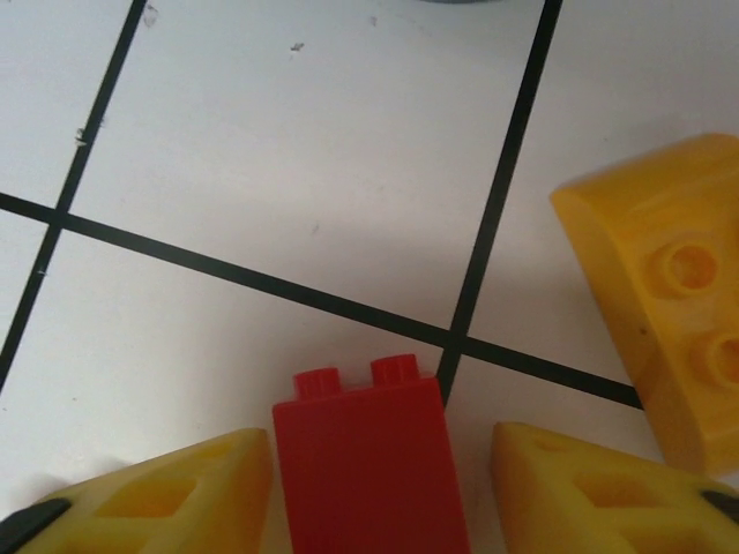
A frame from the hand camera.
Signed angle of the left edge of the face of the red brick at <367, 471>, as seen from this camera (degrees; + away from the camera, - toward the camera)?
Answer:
5
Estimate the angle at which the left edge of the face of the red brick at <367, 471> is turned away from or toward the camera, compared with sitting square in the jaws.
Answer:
3 degrees away
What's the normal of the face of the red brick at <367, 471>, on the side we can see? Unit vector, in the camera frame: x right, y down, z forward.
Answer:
(-0.07, -0.16, -0.98)
